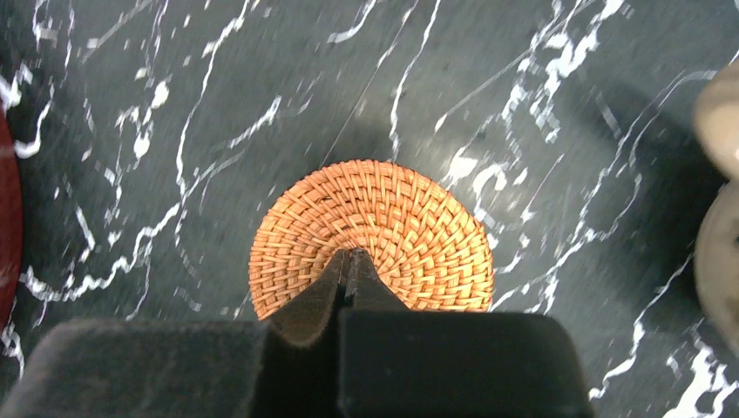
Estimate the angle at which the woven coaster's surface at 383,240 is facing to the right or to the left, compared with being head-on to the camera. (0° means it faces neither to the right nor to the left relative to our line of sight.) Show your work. Normal (right, down, forward): [-0.04, 0.26, -0.97]
Result: left by 1 degree
